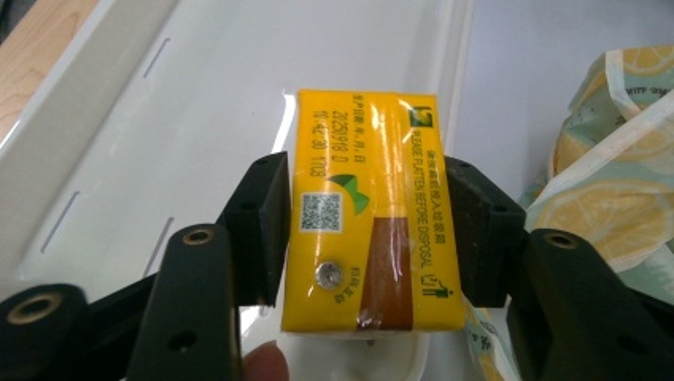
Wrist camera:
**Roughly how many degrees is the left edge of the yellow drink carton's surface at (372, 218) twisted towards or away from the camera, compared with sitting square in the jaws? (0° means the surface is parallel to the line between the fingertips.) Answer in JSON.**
{"direction": "towards", "degrees": 4}

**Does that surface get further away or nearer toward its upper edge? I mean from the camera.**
further away

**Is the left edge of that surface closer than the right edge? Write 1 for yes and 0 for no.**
1

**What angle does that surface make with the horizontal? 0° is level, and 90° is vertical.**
0 deg

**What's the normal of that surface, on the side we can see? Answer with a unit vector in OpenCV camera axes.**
(0.07, -0.36, -0.93)

